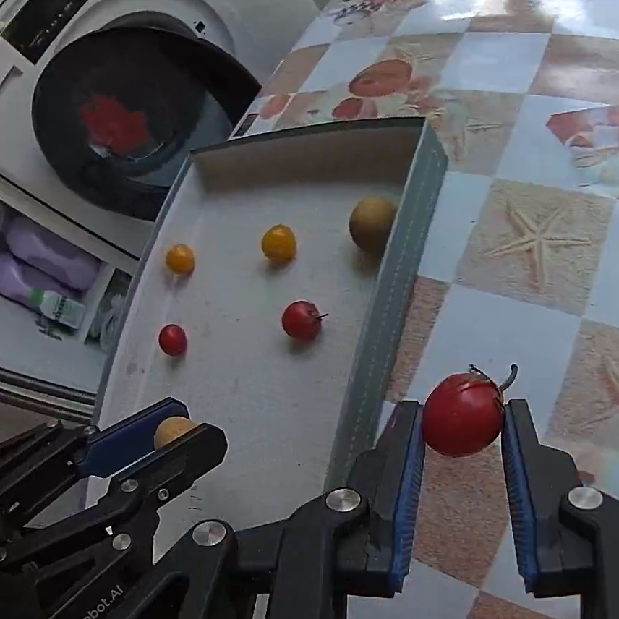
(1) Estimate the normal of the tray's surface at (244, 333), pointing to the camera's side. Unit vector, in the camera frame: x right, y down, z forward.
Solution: (-0.57, -0.33, -0.75)
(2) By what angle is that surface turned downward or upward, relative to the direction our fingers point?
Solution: Up by 36°
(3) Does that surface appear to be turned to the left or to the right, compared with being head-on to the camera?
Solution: Left
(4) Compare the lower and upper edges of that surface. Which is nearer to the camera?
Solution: Lower
